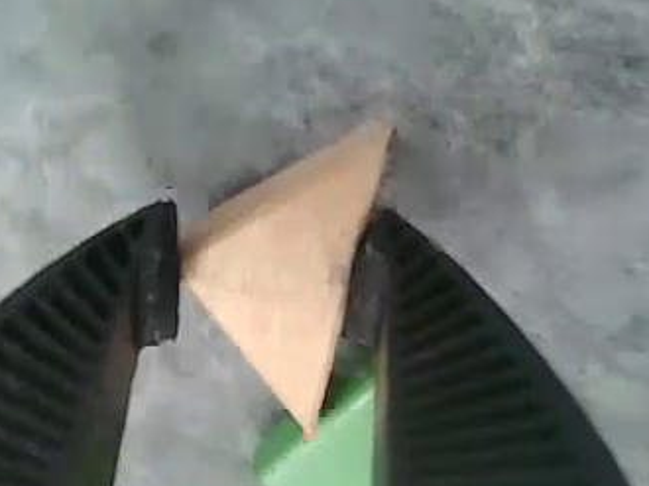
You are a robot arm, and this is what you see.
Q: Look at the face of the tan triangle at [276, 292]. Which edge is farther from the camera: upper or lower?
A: lower
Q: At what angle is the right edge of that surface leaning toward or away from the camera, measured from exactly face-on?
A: 1 degree away
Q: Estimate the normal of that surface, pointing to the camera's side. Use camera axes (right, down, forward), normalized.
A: (0.07, 0.40, -0.91)
